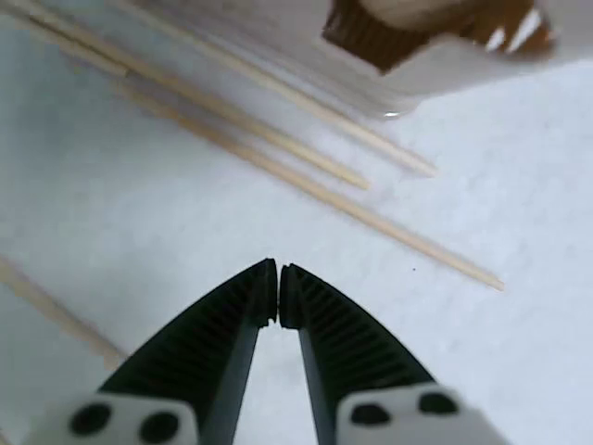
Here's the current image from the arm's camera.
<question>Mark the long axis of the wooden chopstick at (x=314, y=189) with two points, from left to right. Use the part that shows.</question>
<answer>(x=121, y=87) and (x=504, y=288)</answer>
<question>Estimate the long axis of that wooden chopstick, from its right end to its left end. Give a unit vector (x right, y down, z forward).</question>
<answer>x=-0.89, y=-0.45, z=-0.09</answer>
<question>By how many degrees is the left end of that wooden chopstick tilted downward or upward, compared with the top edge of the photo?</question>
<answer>upward by 28°</answer>
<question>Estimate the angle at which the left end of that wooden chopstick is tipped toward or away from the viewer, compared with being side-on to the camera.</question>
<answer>toward the viewer by 7°</answer>
